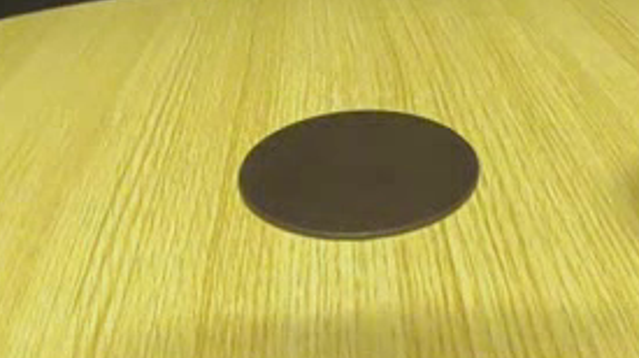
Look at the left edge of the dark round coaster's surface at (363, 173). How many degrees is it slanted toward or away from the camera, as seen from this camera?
2 degrees away from the camera

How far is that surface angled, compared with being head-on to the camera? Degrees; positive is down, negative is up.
-54

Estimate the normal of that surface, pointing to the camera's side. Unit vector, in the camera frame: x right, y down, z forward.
[-0.06, -0.80, -0.59]

